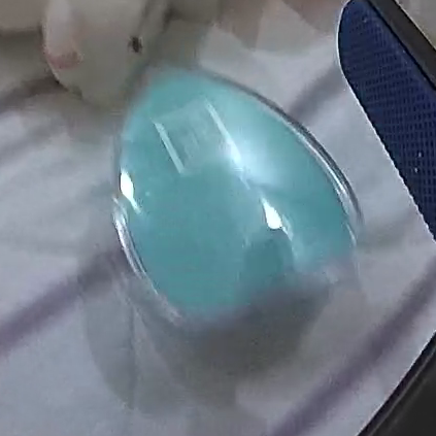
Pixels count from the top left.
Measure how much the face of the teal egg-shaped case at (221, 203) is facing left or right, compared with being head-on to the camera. 6° right.
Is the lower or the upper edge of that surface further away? Upper.
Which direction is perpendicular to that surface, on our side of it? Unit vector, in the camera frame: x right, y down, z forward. (0.09, -0.39, -0.91)
